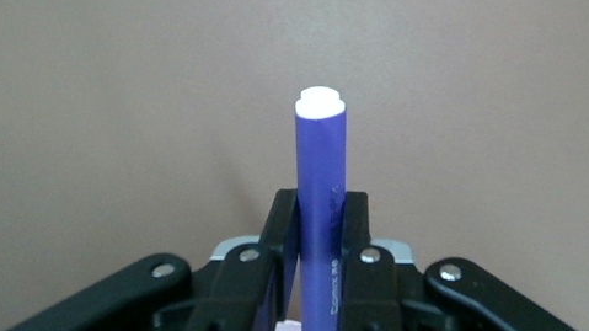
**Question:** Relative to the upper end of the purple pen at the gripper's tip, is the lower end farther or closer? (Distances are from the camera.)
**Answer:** Farther.

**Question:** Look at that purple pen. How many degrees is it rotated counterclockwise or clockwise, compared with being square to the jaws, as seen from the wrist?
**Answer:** 3 degrees clockwise.

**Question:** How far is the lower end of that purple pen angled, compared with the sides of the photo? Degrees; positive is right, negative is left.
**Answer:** -1

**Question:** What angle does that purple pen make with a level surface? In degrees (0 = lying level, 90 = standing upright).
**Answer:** 26 degrees.

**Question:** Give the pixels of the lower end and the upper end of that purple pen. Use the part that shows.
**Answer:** column 319, row 330 and column 323, row 86

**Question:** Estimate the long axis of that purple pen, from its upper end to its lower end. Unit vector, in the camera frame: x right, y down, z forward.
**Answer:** (0.01, 0.86, 0.51)

